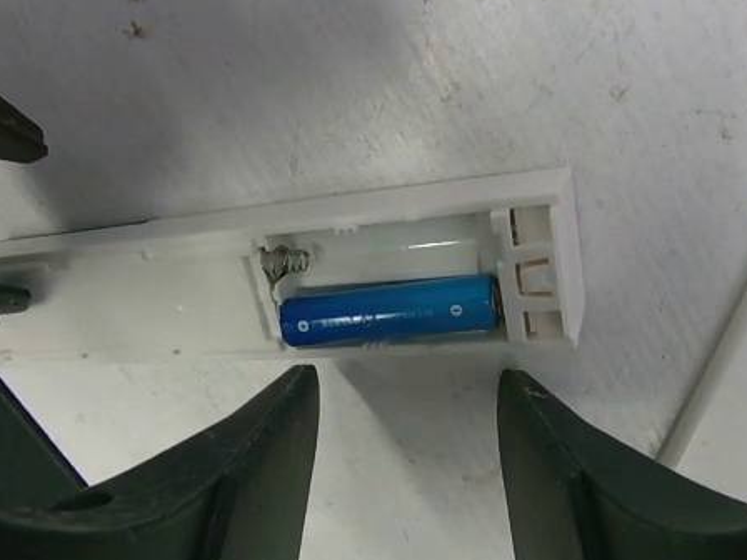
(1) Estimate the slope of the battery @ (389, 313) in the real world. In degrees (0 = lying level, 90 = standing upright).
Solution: 5 degrees
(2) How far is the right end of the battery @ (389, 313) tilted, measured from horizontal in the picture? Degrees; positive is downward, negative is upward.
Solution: -7
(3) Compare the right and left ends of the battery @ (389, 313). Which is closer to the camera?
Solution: right
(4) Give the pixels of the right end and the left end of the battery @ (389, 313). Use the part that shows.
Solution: (496, 300) and (280, 327)
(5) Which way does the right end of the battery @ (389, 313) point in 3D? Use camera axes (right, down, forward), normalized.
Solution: x=0.94, y=-0.13, z=-0.32
